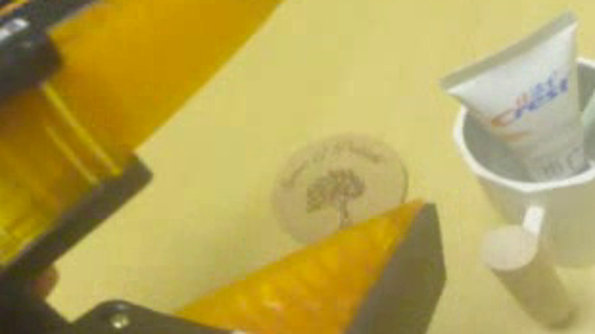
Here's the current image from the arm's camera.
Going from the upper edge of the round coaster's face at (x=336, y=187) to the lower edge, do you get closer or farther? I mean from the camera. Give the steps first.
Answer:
Normal (right, down, forward): [-0.44, -0.59, -0.68]
Result: closer
